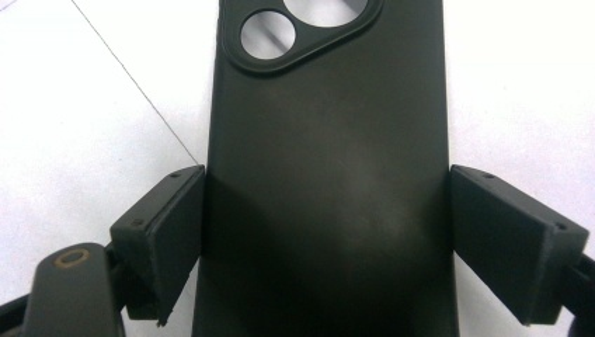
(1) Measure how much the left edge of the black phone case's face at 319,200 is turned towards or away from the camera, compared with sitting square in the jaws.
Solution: 1° away.
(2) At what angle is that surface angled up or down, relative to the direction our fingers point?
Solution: 26° up.
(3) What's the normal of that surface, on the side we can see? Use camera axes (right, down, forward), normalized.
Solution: [-0.01, -0.16, -0.99]
